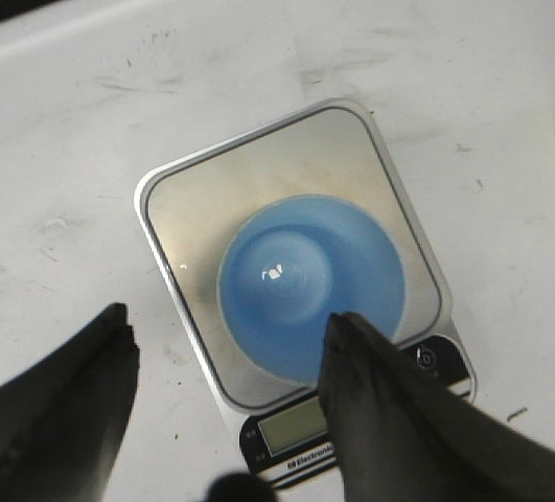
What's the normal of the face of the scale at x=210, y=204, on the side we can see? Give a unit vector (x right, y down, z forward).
x=0.14, y=0.00, z=-0.99

